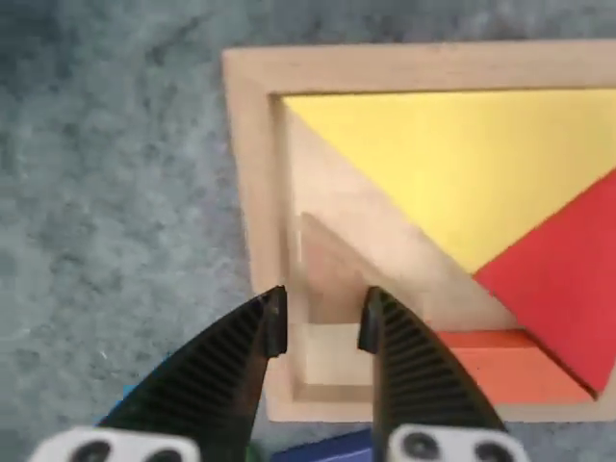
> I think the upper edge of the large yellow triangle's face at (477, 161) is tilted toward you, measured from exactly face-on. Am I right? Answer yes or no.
Yes.
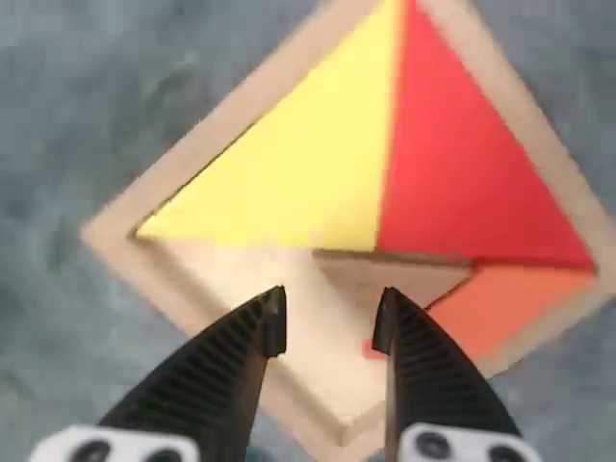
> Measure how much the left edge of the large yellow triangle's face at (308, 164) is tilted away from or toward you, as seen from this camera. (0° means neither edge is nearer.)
Toward by 2 deg.
